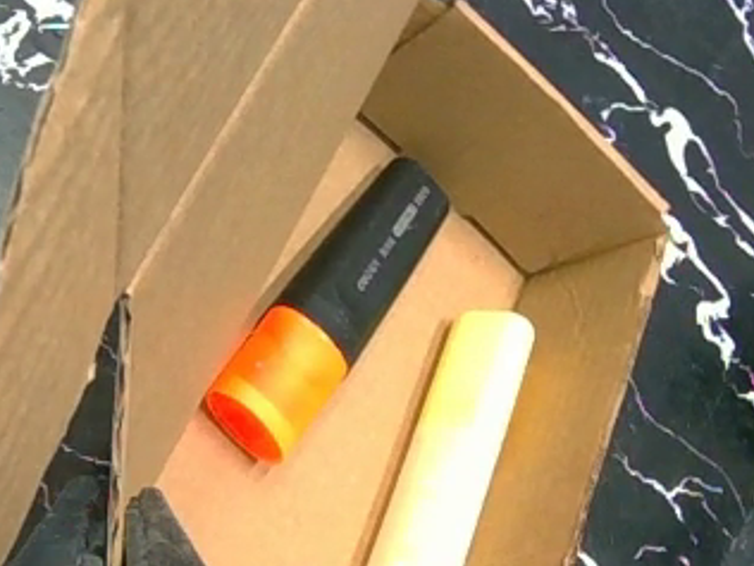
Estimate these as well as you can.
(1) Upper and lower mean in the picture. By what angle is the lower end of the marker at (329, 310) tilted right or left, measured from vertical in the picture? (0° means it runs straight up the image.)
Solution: Left by 36°
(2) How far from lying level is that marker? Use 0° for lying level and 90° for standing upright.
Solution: 5°
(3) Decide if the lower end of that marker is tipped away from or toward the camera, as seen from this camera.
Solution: Toward
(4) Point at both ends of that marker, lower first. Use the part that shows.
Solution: (234, 443) and (429, 171)
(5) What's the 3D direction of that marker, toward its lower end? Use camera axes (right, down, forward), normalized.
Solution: (-0.42, 0.63, -0.66)
